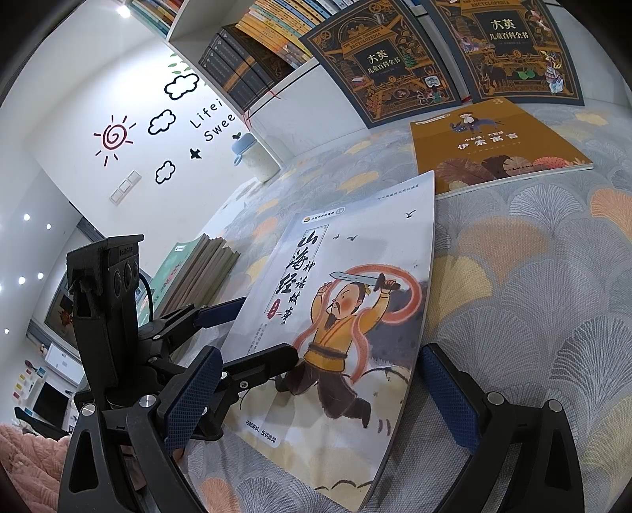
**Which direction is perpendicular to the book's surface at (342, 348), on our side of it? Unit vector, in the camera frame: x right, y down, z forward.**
x=-0.61, y=-0.60, z=-0.52

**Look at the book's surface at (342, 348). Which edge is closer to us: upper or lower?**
lower

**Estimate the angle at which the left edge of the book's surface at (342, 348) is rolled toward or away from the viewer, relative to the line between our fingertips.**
away by 37 degrees

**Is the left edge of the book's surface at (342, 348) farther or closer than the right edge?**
farther

